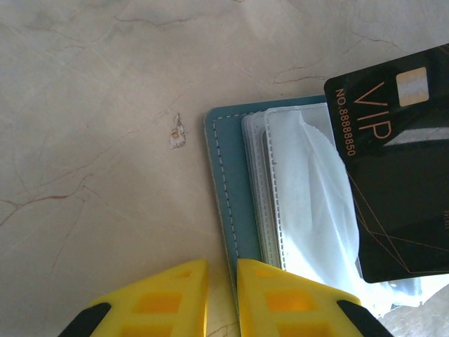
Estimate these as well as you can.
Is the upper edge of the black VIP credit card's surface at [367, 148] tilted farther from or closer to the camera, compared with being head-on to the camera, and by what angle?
8 deg closer to the camera
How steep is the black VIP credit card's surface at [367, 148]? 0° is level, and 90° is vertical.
46 deg
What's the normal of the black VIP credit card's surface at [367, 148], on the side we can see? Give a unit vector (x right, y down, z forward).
(-0.34, 0.19, -0.92)
